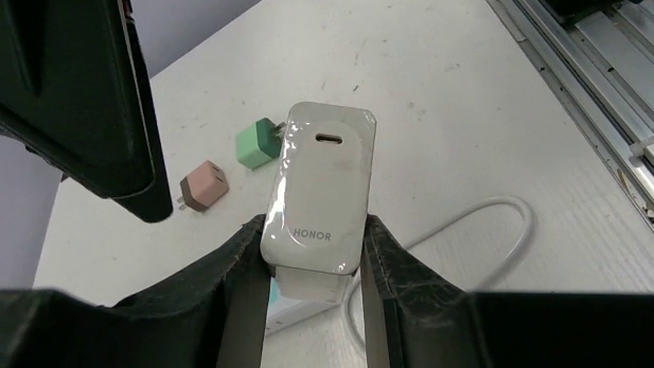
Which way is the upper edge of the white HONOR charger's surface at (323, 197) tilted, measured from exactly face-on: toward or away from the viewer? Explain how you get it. Normal (right, down, forward): [0.00, -0.39, -0.92]
Result: away from the viewer
